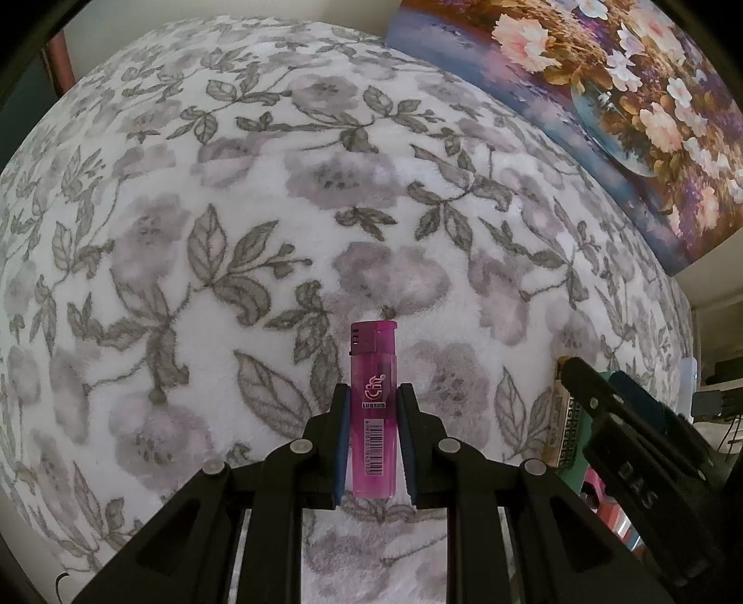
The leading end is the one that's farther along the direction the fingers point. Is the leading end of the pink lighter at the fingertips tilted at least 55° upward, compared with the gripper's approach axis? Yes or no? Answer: Yes.
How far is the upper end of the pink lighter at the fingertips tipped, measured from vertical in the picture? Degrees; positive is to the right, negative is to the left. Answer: 1
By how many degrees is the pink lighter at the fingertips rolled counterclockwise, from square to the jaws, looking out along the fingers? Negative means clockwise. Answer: -1
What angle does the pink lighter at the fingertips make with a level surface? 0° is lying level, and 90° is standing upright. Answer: 3°.
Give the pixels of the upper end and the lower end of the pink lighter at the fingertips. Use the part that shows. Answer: (374, 320) and (371, 499)
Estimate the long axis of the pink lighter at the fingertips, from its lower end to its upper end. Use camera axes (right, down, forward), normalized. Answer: [0.01, -0.97, 0.23]
